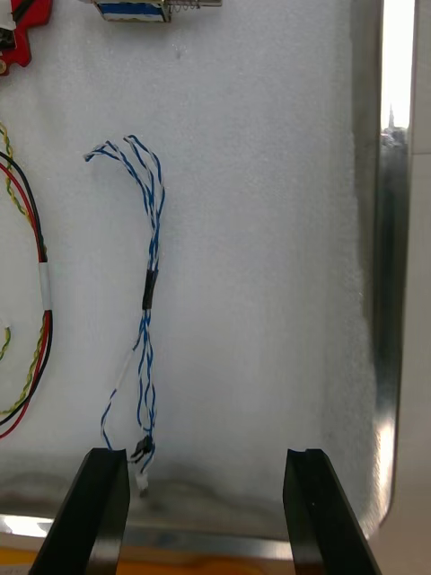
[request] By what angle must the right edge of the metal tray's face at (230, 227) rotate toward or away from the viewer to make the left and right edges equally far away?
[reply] Turn it away from the viewer by 4 deg.
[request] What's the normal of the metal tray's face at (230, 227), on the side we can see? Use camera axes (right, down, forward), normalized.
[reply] x=-0.12, y=0.17, z=-0.98
